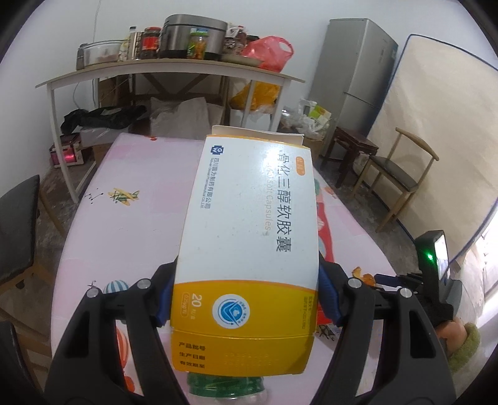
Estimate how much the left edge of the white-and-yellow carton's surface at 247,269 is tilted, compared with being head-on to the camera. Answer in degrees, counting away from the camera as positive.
-4
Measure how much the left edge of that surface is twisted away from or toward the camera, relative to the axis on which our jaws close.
Toward by 4°
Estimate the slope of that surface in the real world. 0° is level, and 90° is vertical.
25°
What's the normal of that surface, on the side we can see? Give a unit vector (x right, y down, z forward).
[0.08, -0.44, -0.89]
